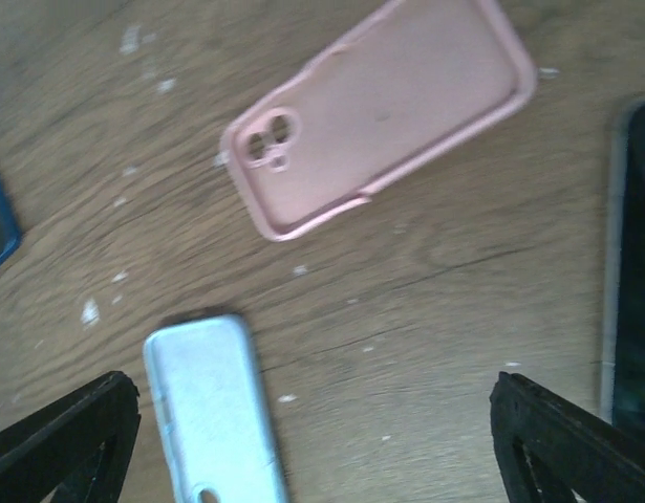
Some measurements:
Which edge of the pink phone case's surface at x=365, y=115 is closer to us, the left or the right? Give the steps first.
Normal (right, down, forward): x=-0.36, y=0.03, z=-0.93
Result: right
